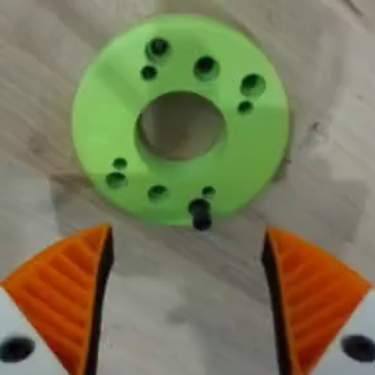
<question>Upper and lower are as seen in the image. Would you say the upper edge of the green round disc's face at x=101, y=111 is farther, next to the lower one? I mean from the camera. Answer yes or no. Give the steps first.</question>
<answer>Normal (right, down, forward): x=0.09, y=0.51, z=-0.86
Result: no</answer>
